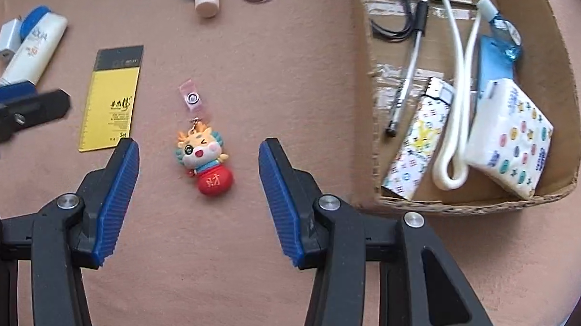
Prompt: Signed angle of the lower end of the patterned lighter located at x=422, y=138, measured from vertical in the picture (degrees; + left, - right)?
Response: 23

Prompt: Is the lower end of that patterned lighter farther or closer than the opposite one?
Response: Closer.

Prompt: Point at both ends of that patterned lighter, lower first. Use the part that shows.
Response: x=395, y=194 and x=443, y=79

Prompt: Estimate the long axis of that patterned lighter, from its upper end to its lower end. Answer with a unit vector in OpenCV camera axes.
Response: [-0.55, 0.83, -0.11]

